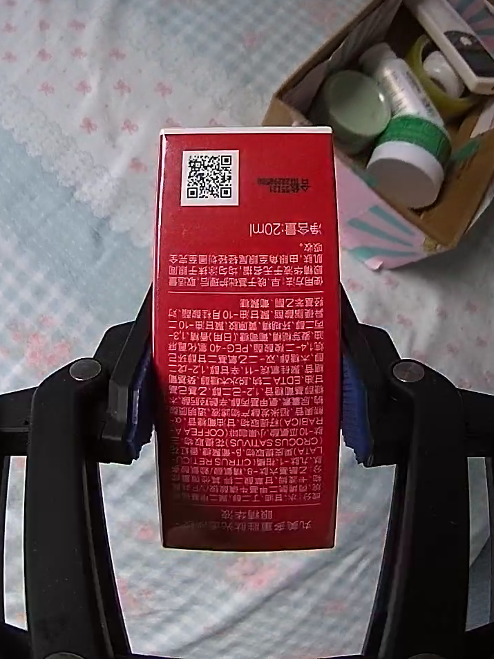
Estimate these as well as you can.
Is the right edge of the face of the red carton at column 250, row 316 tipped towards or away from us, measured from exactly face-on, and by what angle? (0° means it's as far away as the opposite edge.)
2° away.
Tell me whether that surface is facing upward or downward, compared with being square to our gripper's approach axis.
Up.
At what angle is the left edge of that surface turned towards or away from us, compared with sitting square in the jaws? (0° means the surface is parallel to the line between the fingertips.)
1° towards.
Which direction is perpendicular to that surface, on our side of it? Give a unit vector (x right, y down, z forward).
[0.02, 0.10, -1.00]
